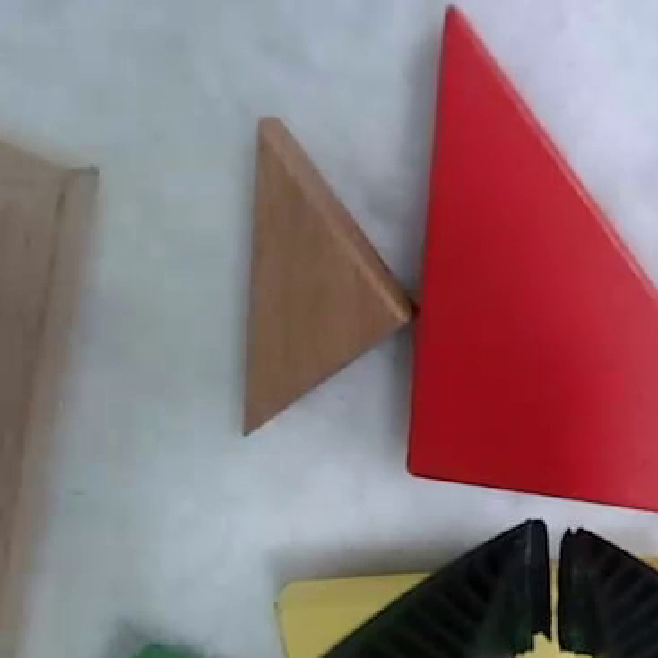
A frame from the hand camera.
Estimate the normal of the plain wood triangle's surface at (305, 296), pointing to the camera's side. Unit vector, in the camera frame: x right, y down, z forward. [-0.39, 0.21, -0.90]
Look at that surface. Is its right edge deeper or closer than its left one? closer
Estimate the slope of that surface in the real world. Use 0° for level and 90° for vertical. 3°
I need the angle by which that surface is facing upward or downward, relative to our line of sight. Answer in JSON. {"direction": "down", "degrees": 11}
